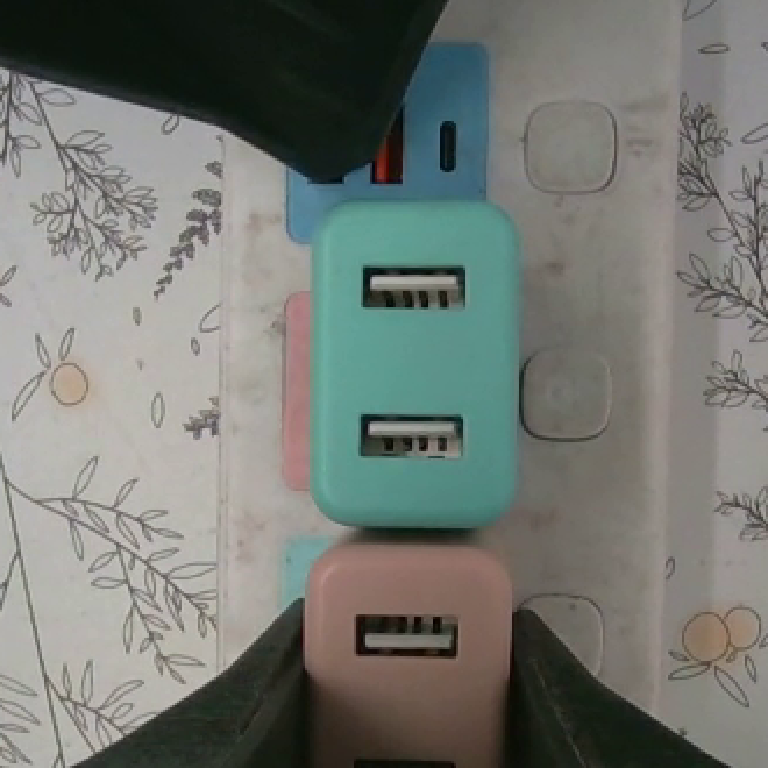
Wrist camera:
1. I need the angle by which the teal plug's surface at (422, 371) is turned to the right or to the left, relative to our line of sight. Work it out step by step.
Normal (right, down, forward): [-0.08, -0.09, -0.99]
Result: to the left by 2°
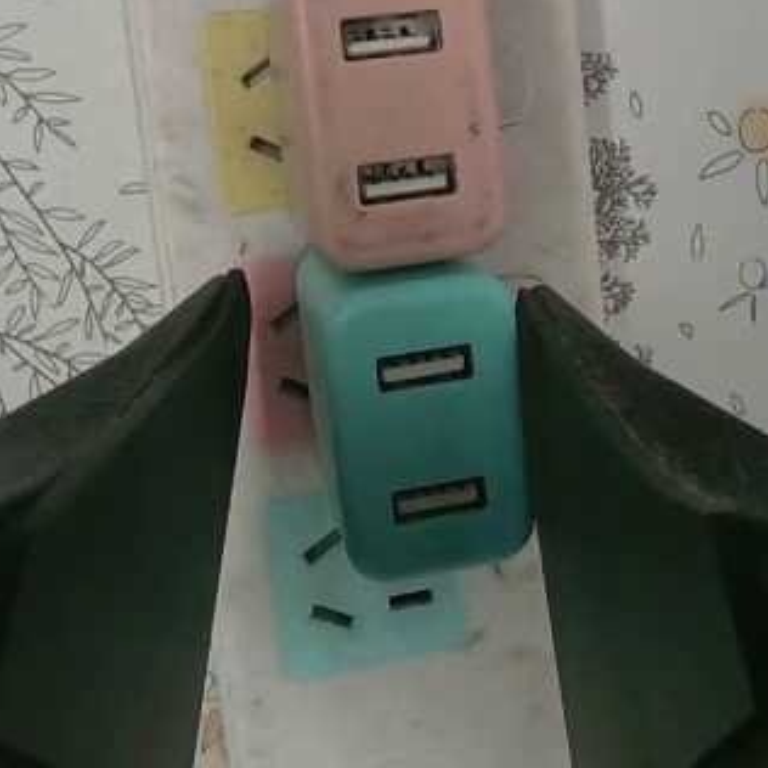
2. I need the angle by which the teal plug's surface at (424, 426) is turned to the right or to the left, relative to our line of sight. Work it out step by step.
Normal (right, down, forward): [0.15, 0.30, -0.94]
Result: to the right by 11°
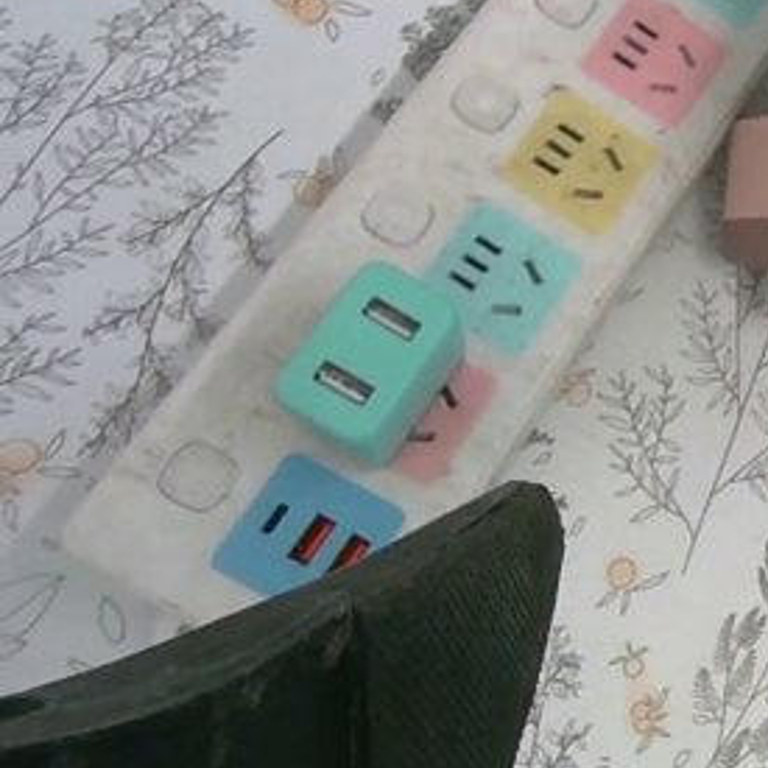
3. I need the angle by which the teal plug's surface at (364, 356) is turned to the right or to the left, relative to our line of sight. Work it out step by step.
Normal (right, down, forward): [-0.10, -0.20, -0.97]
Result: to the left by 7°
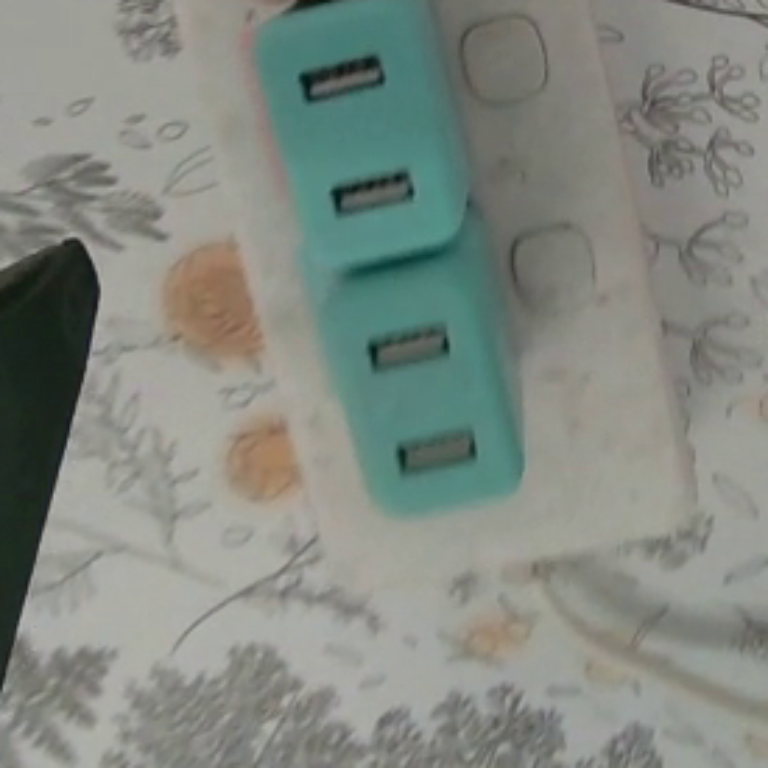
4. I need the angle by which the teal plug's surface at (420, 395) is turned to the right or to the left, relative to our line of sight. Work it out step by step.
Normal (right, down, forward): [-0.04, 0.39, -0.92]
Result: 0°
